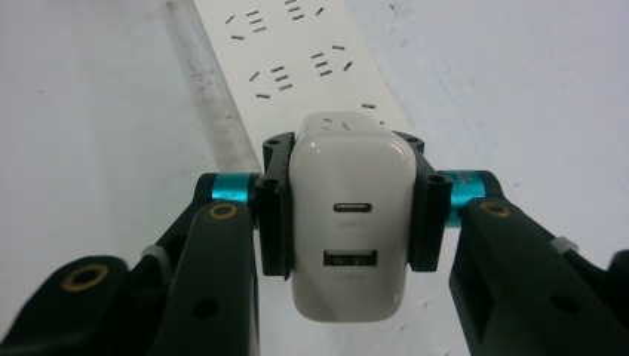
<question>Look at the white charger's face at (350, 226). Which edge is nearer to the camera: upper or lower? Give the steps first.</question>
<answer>Normal (right, down, forward): x=-0.01, y=0.32, z=-0.95
Result: Upper.</answer>
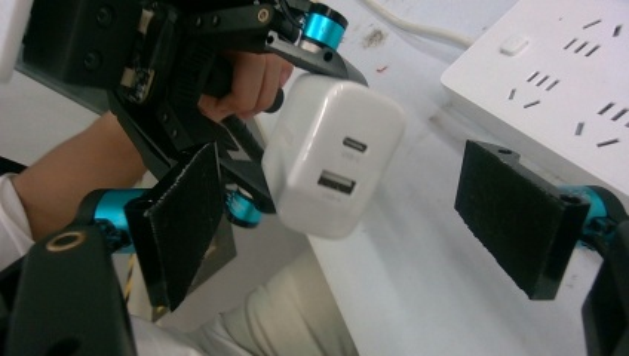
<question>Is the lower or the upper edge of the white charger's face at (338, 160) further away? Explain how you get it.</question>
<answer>Normal (right, down, forward): x=0.12, y=0.28, z=-0.95
Result: Lower.</answer>
